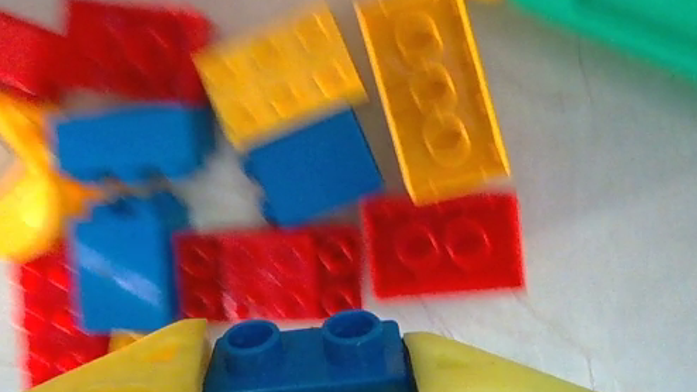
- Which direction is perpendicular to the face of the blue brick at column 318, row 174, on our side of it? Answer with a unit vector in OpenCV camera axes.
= x=-0.06, y=0.16, z=-0.99
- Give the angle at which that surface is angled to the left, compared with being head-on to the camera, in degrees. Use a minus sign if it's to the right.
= 6
